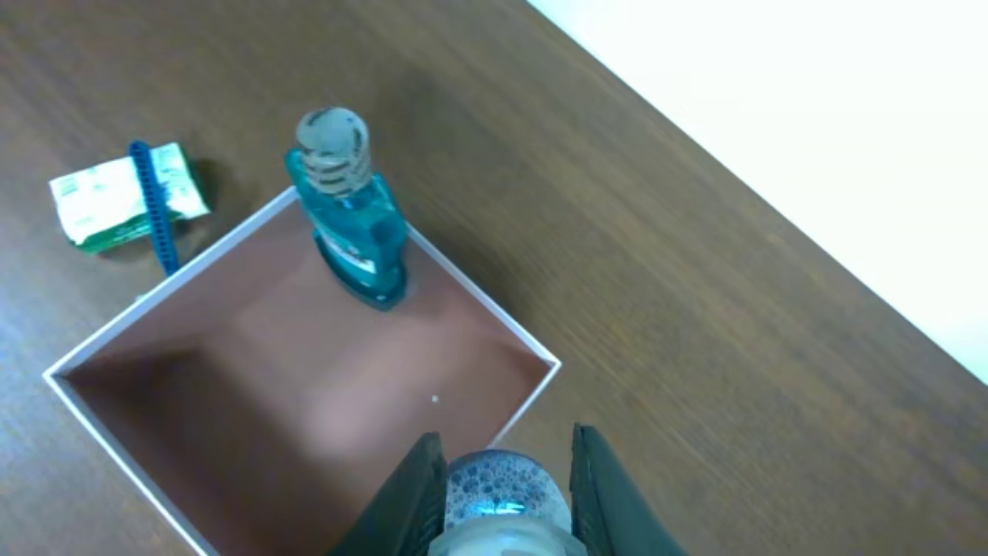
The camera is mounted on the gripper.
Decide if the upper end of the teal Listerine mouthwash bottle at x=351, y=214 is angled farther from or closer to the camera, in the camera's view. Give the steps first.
Ends: upper x=313, y=112; lower x=386, y=309
Axis, lower to upper (right, down, forward): x=0.02, y=-0.51, z=-0.86
Result: closer
